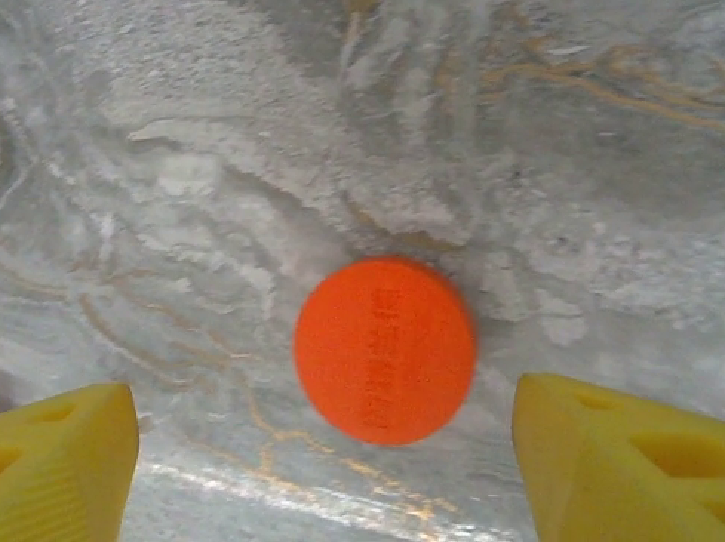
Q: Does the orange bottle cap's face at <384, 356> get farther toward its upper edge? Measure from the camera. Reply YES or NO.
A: NO
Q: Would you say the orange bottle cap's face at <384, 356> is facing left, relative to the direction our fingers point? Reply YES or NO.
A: YES
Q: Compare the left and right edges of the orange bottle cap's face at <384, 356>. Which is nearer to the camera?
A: right
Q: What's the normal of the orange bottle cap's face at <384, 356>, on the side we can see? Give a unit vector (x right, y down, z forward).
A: x=-0.22, y=0.10, z=-0.97
